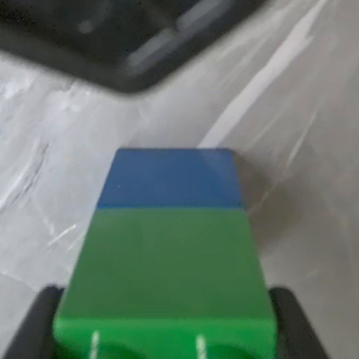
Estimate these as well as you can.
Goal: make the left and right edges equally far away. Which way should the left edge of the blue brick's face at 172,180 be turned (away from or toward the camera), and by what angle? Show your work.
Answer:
Normal (right, down, forward): [0.00, -0.94, -0.33]
Result: turn it toward the camera by 1°
